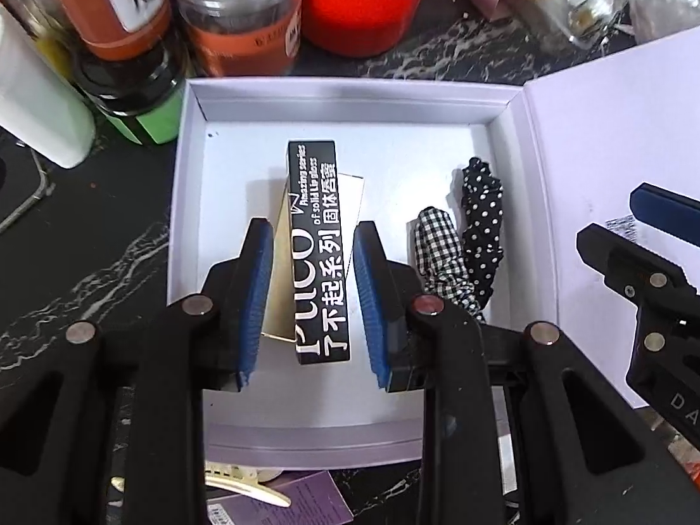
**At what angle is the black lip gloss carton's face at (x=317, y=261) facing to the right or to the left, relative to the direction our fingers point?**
right by 5 degrees

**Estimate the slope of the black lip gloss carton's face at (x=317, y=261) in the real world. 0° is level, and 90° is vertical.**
3 degrees

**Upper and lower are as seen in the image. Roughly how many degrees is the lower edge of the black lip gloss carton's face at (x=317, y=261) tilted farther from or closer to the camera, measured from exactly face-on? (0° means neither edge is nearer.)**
closer by 4 degrees

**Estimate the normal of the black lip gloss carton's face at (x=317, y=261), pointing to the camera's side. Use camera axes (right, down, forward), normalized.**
[0.18, -0.06, -0.98]

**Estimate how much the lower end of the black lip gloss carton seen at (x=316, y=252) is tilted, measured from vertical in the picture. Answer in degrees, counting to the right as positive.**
4

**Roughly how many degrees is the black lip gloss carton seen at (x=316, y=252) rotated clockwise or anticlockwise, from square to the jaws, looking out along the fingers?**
anticlockwise by 5 degrees

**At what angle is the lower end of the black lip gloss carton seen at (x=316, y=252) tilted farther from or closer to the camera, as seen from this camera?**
closer by 5 degrees

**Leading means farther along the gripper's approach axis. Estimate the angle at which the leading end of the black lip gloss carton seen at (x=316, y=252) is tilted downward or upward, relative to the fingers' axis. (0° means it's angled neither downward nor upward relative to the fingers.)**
up by 52 degrees

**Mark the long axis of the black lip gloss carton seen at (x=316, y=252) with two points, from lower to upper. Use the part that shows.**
(x=324, y=363) and (x=308, y=140)

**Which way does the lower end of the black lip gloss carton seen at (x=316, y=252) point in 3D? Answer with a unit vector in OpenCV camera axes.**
[0.09, 0.99, -0.05]

